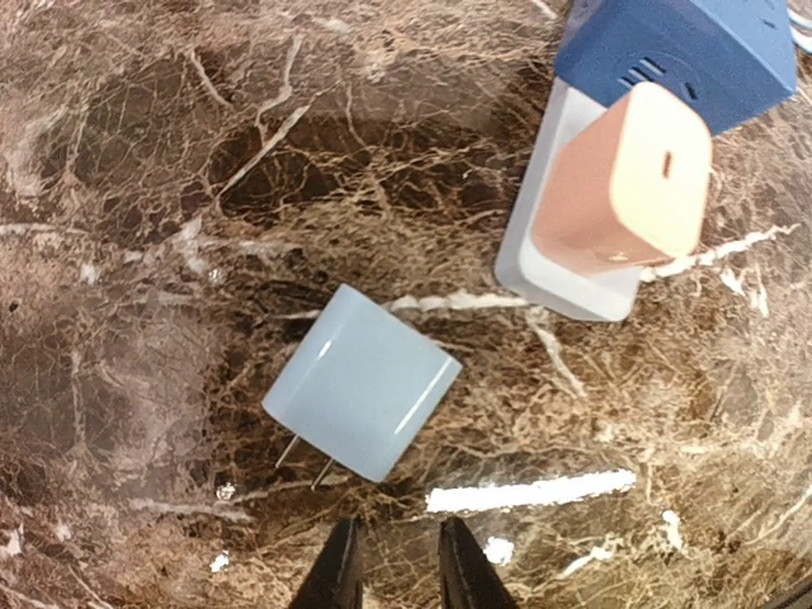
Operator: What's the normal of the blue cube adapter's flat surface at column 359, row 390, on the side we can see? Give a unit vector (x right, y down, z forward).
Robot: [0.13, -0.02, -0.99]
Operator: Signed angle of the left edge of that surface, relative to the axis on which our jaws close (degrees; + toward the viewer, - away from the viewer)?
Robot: 7
